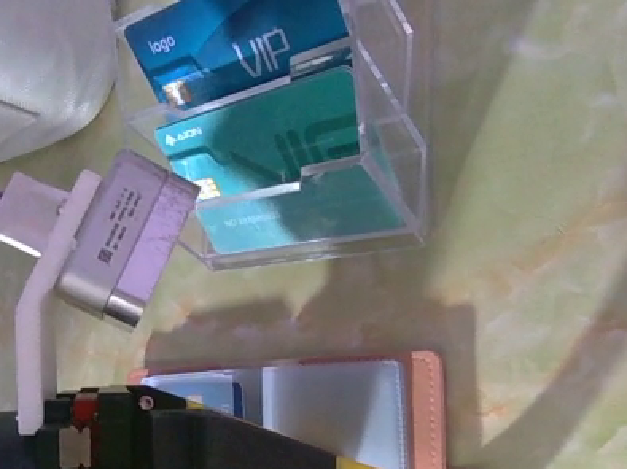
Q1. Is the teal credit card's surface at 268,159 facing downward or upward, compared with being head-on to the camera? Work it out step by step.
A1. Normal (right, down, forward): [-0.41, 0.53, -0.74]
Result: downward

